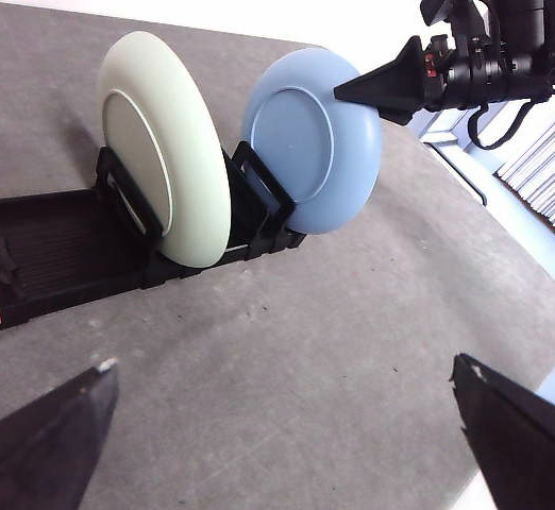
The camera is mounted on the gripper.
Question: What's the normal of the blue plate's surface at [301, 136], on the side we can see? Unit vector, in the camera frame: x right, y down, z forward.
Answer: x=-0.75, y=0.25, z=-0.61

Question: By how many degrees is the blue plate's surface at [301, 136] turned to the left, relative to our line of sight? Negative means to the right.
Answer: 46

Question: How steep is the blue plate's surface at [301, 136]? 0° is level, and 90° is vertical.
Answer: 84 deg.

